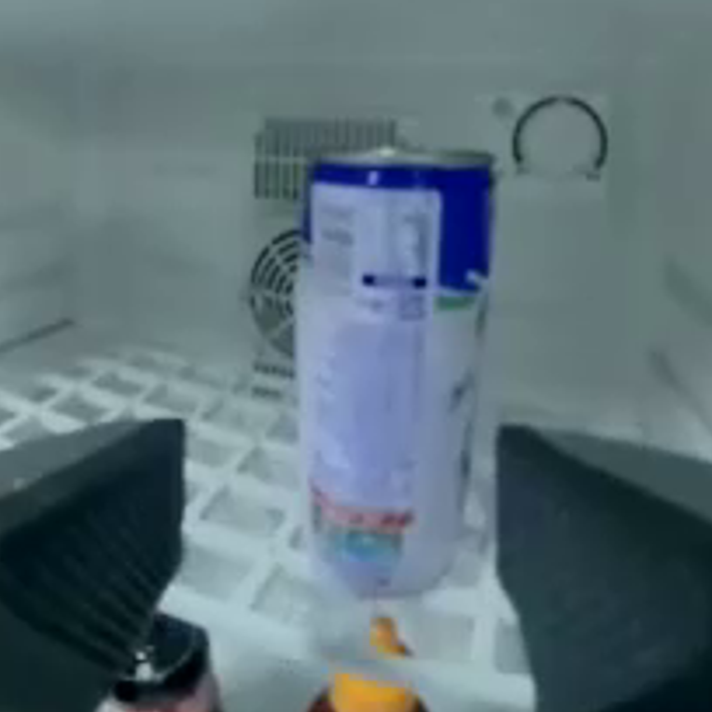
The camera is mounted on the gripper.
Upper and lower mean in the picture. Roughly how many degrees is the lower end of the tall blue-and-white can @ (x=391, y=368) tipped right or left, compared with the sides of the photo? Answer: 1° left
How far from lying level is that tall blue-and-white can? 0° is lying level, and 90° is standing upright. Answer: 86°
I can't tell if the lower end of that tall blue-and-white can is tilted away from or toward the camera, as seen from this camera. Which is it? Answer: Away from the camera
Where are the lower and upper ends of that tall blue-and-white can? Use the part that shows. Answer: (x=383, y=600) and (x=394, y=155)
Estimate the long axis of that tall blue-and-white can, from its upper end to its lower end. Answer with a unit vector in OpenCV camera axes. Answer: (0.00, 0.92, 0.40)
